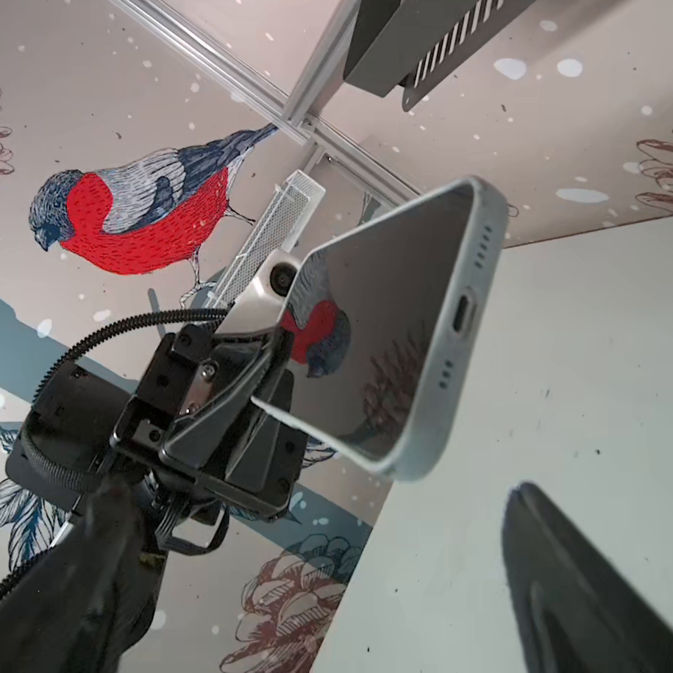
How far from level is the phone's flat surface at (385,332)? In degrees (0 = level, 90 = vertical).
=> 9 degrees
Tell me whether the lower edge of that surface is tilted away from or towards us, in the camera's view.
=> towards us
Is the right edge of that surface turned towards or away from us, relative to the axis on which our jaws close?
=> towards us
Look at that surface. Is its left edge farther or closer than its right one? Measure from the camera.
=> farther
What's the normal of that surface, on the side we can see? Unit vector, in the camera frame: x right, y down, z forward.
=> [-0.87, -0.37, -0.33]
